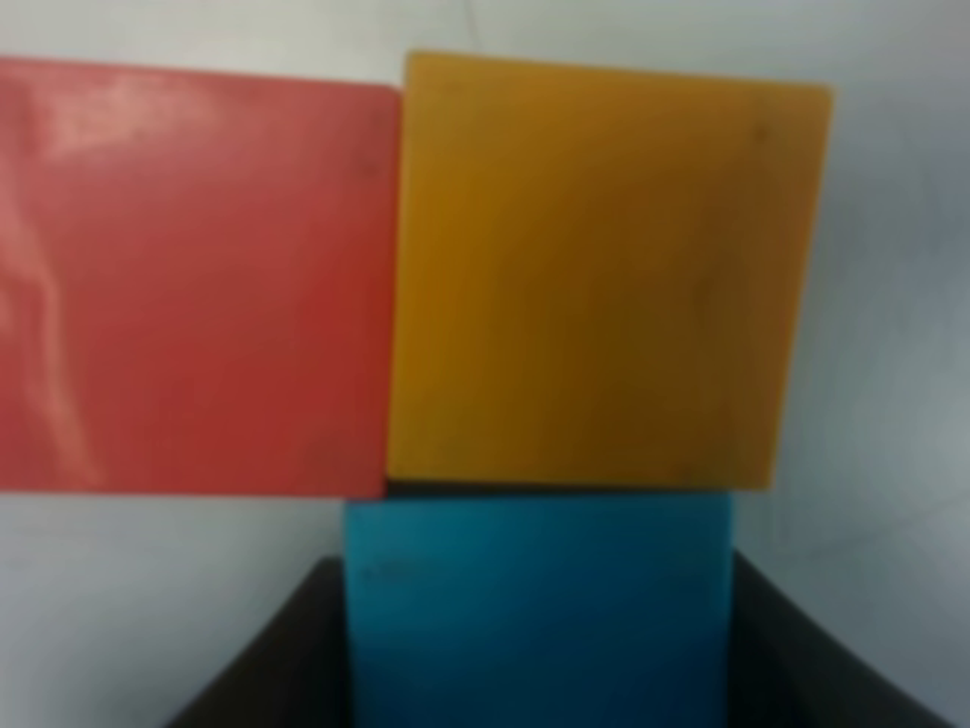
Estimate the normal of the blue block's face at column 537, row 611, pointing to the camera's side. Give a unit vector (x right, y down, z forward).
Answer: x=0.07, y=0.14, z=-0.99
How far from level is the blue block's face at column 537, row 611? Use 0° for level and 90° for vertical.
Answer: 4°
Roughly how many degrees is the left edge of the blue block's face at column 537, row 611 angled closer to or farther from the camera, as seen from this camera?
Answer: closer to the camera by 8°
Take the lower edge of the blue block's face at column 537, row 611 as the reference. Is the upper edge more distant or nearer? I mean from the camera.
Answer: nearer
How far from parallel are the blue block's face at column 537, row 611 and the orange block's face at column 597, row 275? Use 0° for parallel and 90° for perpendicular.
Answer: 3°
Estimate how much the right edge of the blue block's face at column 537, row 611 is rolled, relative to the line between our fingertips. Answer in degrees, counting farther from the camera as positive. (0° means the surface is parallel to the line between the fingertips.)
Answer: 2
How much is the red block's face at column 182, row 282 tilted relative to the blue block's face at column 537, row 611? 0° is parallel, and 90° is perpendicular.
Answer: 3°
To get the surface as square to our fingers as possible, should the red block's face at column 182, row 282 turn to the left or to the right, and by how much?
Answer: turn it to the left by 1°
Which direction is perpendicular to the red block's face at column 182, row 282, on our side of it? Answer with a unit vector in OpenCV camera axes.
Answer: x=0.04, y=0.19, z=-0.98
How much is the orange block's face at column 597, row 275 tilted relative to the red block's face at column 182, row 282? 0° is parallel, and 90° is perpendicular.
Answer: 1°
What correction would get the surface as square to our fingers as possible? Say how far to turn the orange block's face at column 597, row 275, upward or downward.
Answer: turn it downward by 12°
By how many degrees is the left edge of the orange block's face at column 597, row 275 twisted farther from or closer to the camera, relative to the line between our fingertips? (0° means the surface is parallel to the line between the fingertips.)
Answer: closer to the camera by 1°
